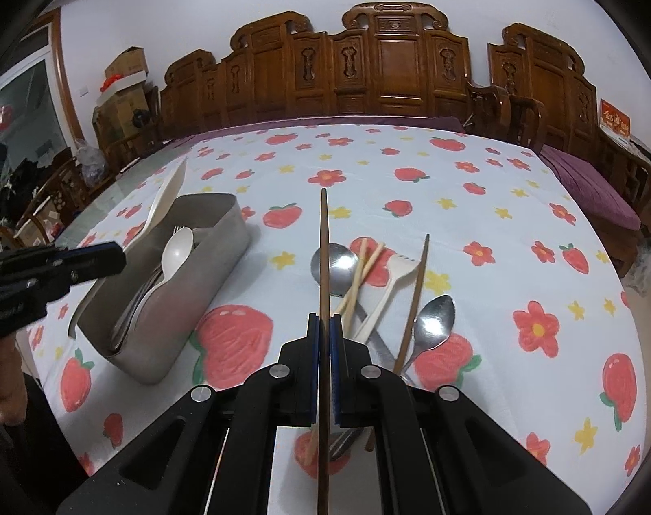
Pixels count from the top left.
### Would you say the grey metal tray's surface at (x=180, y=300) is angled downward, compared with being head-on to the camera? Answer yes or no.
Yes

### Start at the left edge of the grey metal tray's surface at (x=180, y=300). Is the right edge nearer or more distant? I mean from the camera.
More distant

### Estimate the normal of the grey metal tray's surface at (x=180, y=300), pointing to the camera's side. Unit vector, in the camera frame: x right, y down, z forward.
(0.94, 0.14, -0.30)

